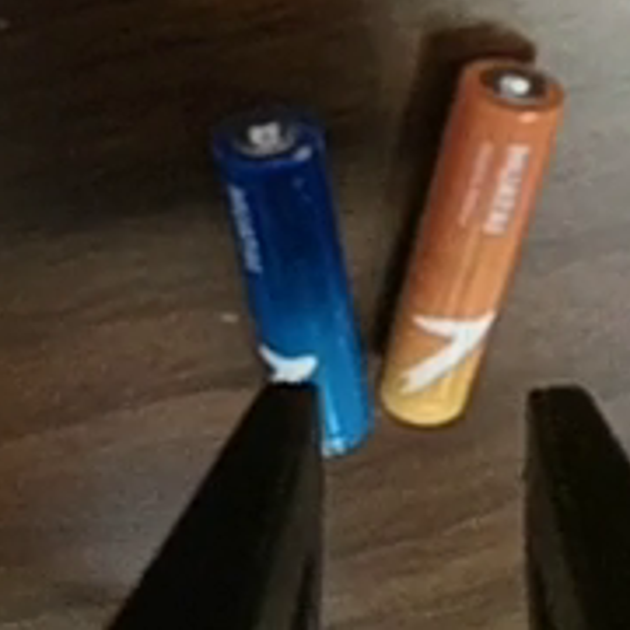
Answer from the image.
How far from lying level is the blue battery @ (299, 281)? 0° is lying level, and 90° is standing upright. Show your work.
Ends: upper (253, 111); lower (349, 450)
Axis, lower to upper (right, down, forward): (-0.19, -0.71, -0.68)
Up: (0.08, 0.69, -0.72)
Result: 1 deg

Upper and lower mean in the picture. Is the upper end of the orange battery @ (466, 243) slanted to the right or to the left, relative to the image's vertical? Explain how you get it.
Ends: upper (516, 61); lower (414, 424)
Result: right

